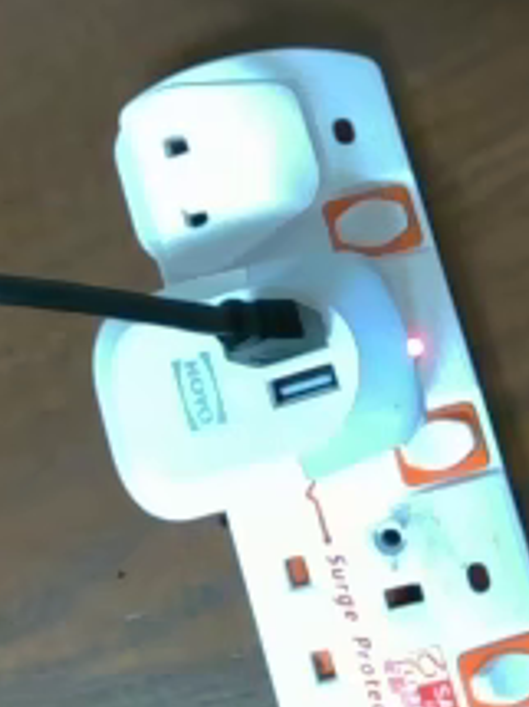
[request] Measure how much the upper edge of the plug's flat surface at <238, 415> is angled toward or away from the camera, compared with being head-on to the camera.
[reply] 3° toward the camera
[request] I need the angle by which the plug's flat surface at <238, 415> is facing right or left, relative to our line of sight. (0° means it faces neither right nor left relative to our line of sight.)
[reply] 9° left
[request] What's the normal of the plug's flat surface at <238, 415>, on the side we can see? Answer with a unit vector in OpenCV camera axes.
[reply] x=-0.14, y=-0.01, z=-0.99
